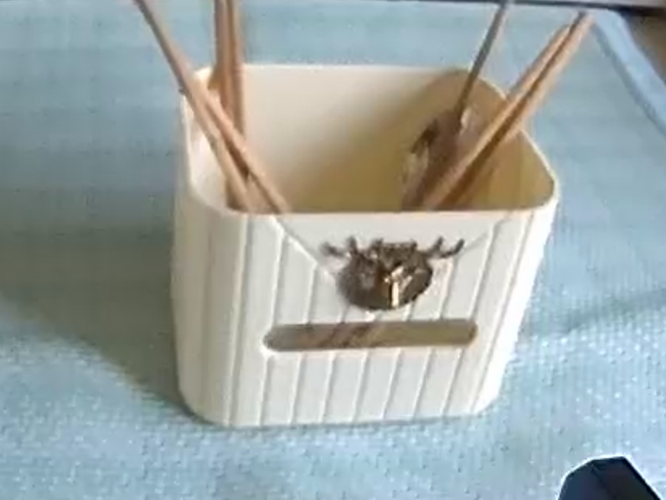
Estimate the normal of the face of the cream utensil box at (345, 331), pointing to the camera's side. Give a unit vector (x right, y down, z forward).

[0.17, 0.62, -0.77]

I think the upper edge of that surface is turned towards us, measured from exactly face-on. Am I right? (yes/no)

yes

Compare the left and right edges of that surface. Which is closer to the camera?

the left edge

